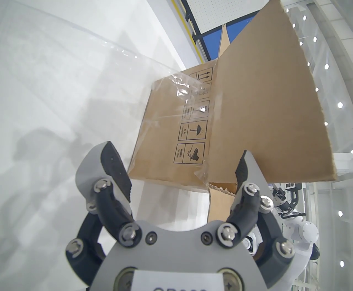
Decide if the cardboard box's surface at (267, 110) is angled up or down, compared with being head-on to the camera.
up

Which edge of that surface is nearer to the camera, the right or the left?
the right edge

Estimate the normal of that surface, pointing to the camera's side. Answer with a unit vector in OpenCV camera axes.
[-0.83, -0.27, -0.49]

